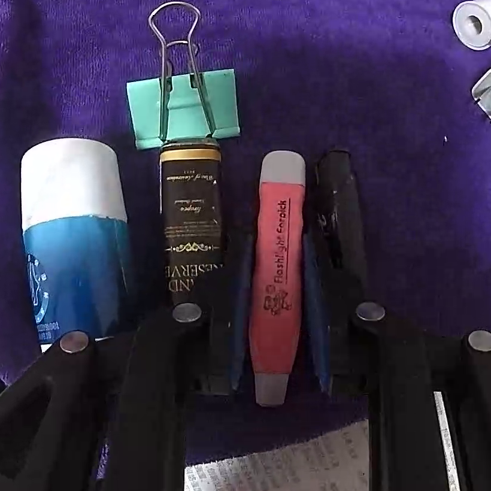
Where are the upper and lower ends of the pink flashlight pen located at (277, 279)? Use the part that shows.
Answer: (286, 151) and (267, 406)
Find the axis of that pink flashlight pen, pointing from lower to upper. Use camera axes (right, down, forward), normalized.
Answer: [0.10, -0.97, 0.20]
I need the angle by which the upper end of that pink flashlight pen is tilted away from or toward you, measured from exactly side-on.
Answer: Away from me by 8 degrees
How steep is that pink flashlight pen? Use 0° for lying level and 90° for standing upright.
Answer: 1 degree
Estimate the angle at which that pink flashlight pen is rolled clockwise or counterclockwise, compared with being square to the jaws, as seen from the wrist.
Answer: Clockwise by 6 degrees
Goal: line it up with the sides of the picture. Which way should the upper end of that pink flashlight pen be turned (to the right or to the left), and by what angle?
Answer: Turn it to the left by 4 degrees
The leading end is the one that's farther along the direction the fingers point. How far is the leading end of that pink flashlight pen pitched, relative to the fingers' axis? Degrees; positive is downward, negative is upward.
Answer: -47
